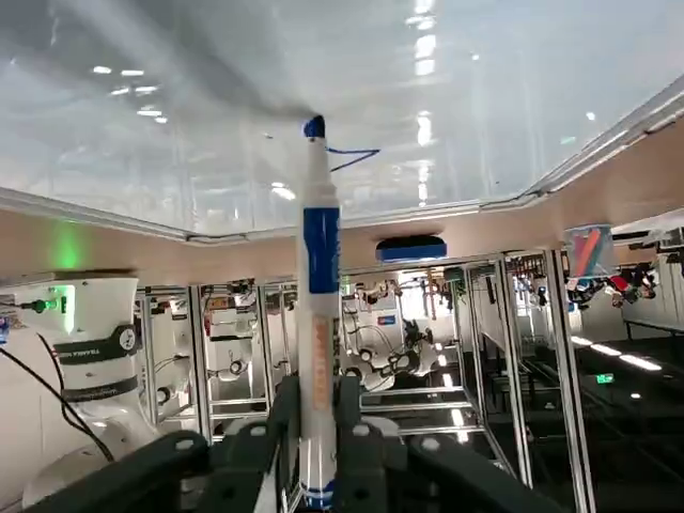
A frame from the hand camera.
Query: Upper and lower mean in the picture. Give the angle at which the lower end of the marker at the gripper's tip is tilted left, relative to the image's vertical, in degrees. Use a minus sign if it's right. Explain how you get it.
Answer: Ends: lower (x=316, y=509); upper (x=319, y=115)
Result: 0
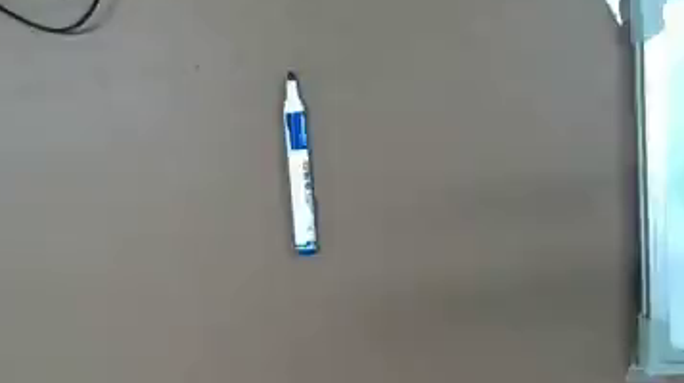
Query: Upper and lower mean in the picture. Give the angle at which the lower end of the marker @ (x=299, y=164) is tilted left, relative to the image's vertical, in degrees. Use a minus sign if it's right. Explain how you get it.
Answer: Ends: lower (x=307, y=254); upper (x=290, y=73)
Result: -5
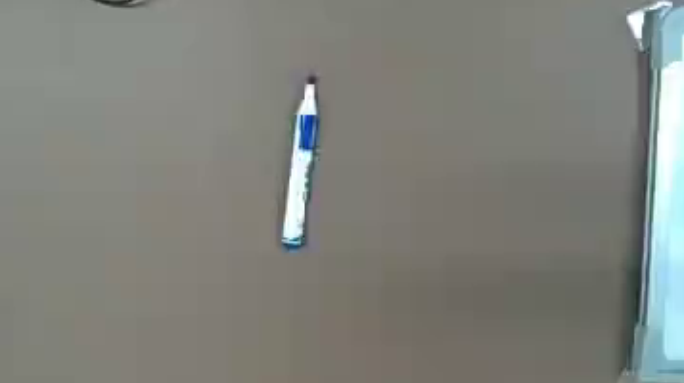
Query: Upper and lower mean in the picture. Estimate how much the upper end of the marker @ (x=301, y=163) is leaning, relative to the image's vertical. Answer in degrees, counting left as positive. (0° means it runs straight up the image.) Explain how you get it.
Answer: Ends: upper (x=312, y=77); lower (x=291, y=248)
Result: -7
